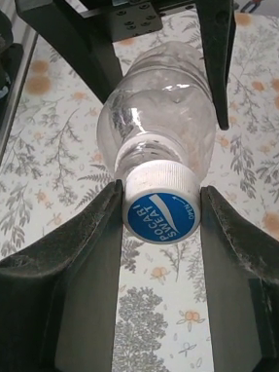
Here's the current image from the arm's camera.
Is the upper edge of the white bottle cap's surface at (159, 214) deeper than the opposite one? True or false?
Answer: false
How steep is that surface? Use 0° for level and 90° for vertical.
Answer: 65 degrees
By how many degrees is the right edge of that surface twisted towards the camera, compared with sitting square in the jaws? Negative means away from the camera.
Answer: 0
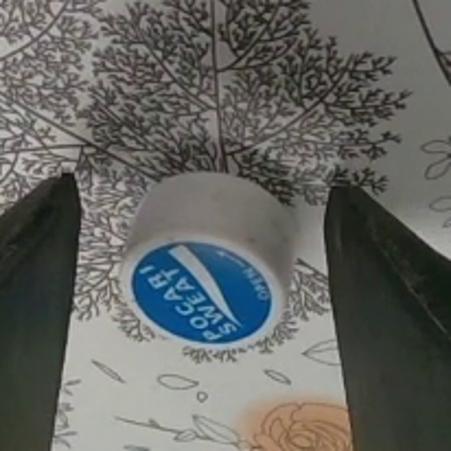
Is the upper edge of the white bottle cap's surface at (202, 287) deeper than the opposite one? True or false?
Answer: false
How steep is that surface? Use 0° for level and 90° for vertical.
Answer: 1 degree
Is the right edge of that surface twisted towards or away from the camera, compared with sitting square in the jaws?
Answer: towards the camera
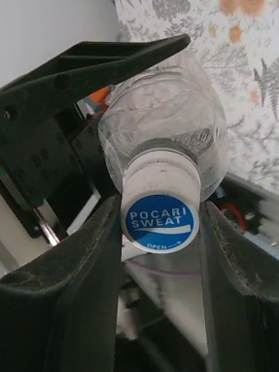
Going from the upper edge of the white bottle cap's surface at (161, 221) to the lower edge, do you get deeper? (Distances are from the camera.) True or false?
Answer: true
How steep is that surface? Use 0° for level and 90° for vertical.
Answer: 58 degrees
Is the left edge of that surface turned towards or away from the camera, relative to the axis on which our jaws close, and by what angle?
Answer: away from the camera by 1 degree
